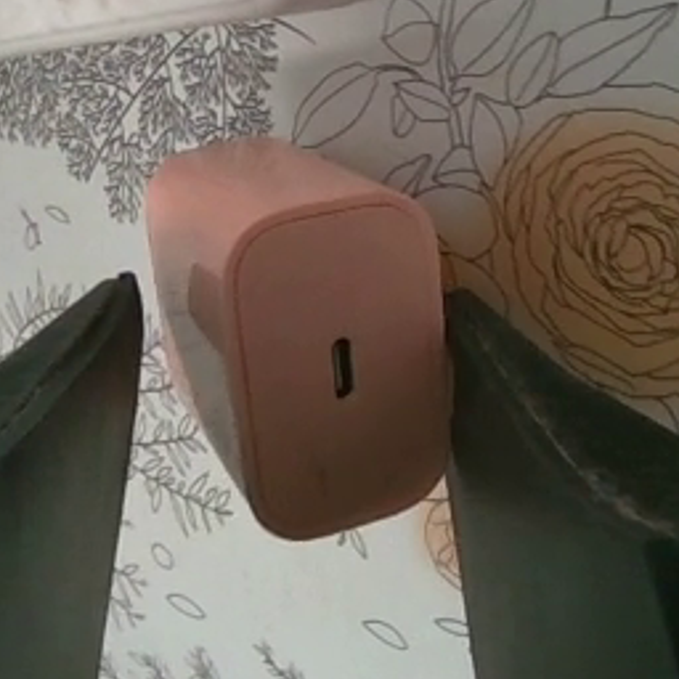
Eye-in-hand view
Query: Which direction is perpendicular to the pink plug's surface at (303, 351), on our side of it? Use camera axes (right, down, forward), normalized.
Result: [0.33, 0.34, -0.88]
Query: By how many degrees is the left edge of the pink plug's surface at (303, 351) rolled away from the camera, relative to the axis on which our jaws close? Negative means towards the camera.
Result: -17
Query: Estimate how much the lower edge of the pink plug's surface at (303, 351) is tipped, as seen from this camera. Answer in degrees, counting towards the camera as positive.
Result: -22
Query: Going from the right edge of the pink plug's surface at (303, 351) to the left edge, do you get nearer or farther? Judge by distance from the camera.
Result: nearer
